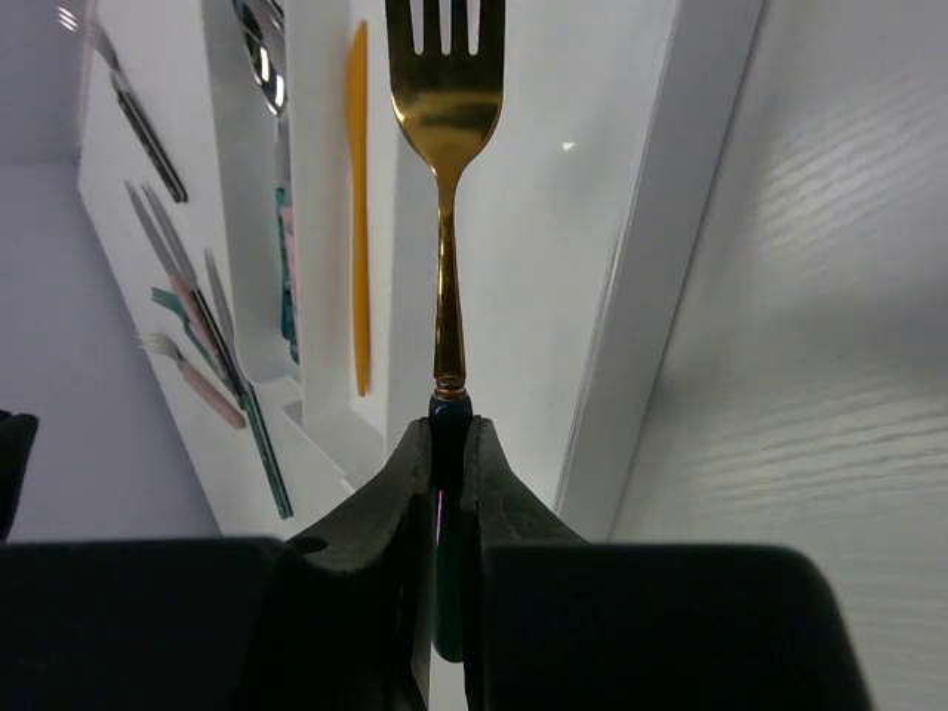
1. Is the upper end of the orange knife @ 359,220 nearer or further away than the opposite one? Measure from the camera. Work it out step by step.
Ends: upper 356,20; lower 363,396
Axis, lower to upper (right, down, forward): [0.06, -0.90, -0.43]
Result: Nearer.
